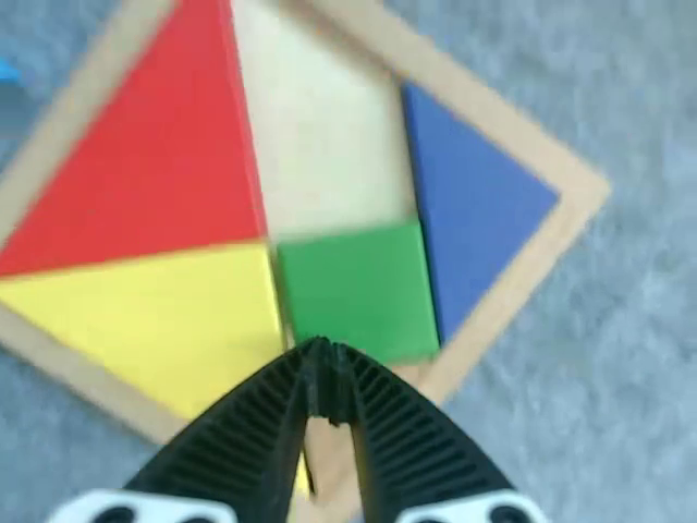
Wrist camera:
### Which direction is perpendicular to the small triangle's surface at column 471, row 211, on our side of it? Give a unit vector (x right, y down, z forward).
[0.03, 0.11, -0.99]

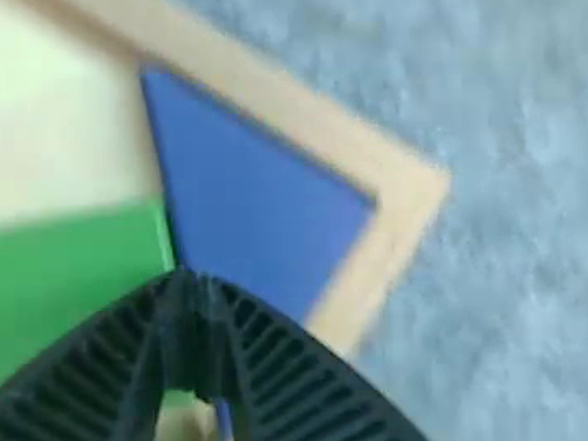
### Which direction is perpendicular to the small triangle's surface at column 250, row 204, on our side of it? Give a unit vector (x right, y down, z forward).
[0.17, 0.02, -0.98]

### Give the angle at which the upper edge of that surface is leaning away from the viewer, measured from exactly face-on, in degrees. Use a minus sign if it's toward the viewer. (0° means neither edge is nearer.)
0

